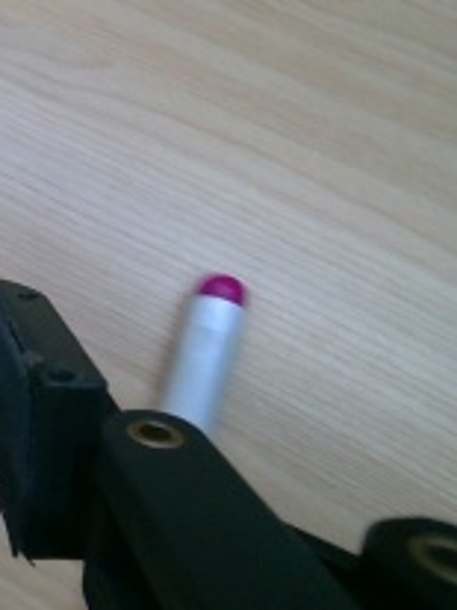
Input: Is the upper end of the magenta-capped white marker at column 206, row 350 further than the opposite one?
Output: yes
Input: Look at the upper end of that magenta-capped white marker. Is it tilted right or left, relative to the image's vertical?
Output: right
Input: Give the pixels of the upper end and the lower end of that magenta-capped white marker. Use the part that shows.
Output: column 227, row 275 and column 185, row 425
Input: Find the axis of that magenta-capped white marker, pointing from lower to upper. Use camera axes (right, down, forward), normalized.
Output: [0.23, -0.92, 0.32]
